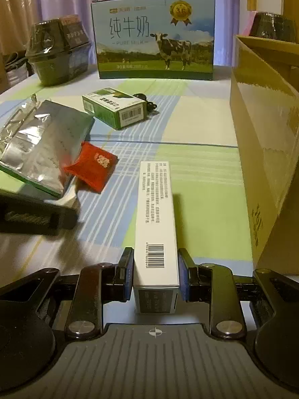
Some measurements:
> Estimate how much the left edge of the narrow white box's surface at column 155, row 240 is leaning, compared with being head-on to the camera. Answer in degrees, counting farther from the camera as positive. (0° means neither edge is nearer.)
1
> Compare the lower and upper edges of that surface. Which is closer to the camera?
lower
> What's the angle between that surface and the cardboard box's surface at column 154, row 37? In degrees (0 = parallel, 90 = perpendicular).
88 degrees
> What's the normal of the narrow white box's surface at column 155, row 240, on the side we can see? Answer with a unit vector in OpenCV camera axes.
x=-0.03, y=-0.75, z=-0.67
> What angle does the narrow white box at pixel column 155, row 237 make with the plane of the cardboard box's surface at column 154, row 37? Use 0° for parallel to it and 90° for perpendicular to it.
78 degrees
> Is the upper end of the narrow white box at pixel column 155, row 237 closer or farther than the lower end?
farther
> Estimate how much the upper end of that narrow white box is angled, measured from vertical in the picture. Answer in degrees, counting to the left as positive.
1
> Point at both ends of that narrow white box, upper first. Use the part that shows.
column 154, row 161 and column 157, row 313
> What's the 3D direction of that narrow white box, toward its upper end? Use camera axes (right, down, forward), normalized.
x=0.00, y=-0.68, z=0.73
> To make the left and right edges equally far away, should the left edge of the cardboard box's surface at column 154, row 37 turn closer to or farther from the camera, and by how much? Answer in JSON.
{"turn": "closer", "degrees": 11}
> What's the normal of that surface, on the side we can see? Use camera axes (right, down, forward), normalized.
x=-0.21, y=0.68, z=-0.70
